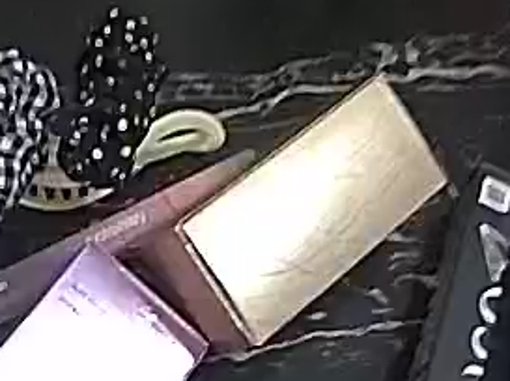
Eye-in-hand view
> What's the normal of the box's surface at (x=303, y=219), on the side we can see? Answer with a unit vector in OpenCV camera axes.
x=0.52, y=-0.24, z=-0.82
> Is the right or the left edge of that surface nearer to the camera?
left
